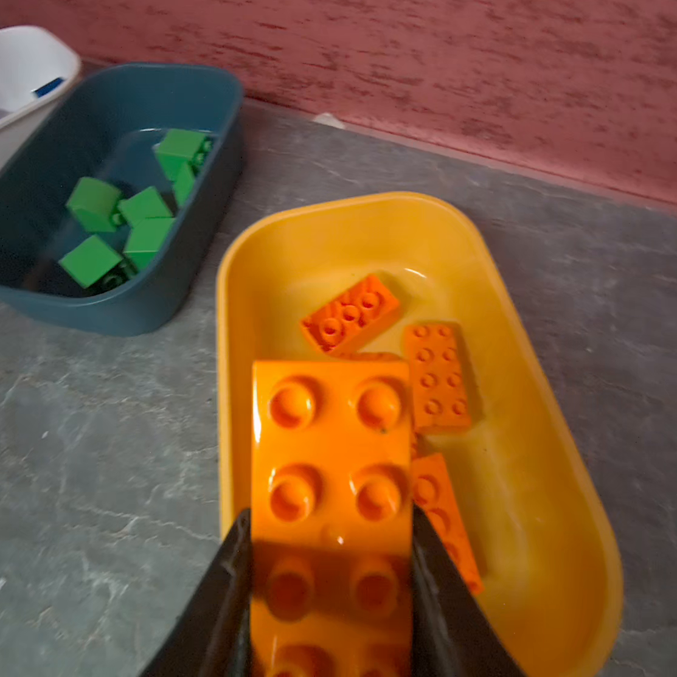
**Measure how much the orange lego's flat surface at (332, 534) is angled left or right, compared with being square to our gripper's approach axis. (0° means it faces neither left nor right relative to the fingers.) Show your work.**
Normal (right, down, forward): x=0.06, y=-0.02, z=-1.00
Fingers: x=-0.04, y=-0.52, z=0.85
Result: 1 degree right

